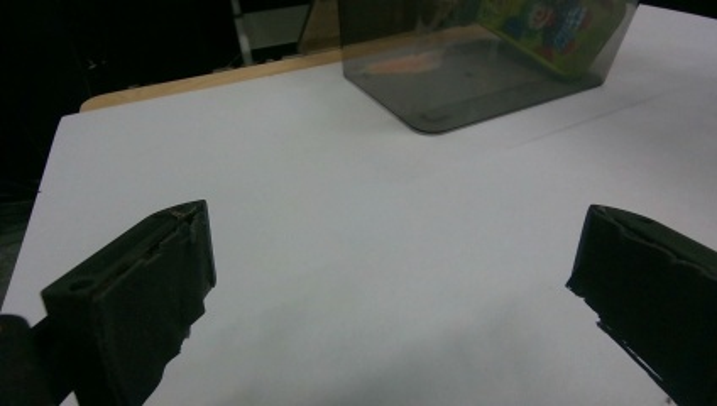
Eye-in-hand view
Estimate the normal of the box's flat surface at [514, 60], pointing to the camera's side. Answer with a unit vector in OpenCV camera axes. (0.45, 0.58, -0.68)
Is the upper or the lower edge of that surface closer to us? Upper
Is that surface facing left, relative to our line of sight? No
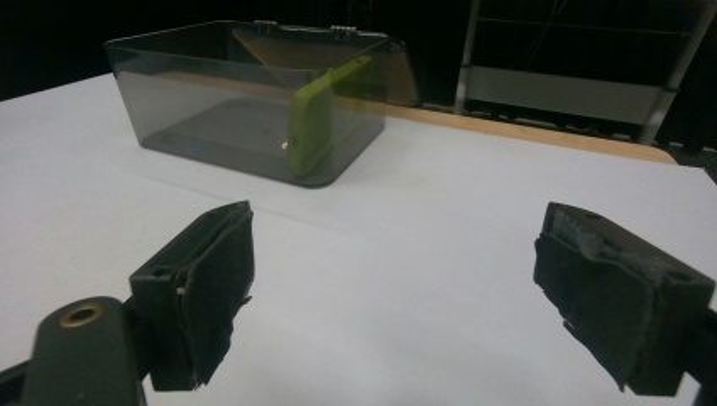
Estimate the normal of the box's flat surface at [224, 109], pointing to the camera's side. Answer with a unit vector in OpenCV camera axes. (-0.38, 0.53, -0.76)
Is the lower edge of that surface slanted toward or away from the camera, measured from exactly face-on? Away
